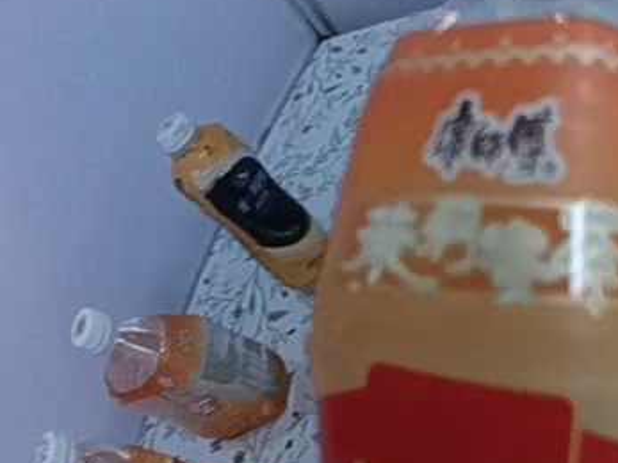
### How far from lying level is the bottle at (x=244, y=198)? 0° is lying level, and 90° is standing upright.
85 deg

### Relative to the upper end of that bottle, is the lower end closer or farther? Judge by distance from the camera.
farther

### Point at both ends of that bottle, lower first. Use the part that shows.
(x=322, y=276) and (x=169, y=117)

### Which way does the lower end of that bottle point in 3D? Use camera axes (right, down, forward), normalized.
x=0.59, y=0.61, z=0.52

